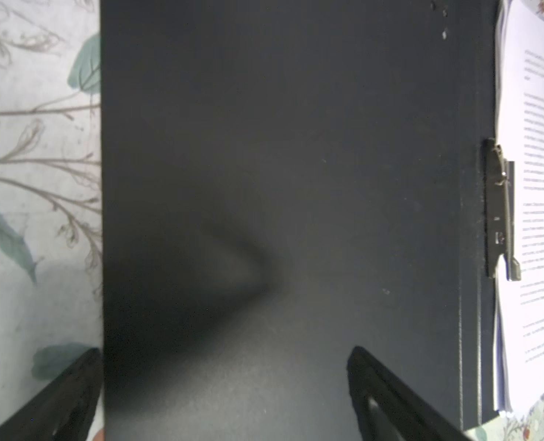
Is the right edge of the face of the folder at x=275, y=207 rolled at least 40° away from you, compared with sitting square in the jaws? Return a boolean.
false

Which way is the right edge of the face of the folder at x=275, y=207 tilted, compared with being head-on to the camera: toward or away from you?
away

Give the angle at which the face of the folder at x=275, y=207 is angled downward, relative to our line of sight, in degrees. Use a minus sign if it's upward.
-3

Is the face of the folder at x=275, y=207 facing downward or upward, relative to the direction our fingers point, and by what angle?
up by 26°

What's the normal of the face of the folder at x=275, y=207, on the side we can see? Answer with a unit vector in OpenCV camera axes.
(0.52, 0.00, -0.85)

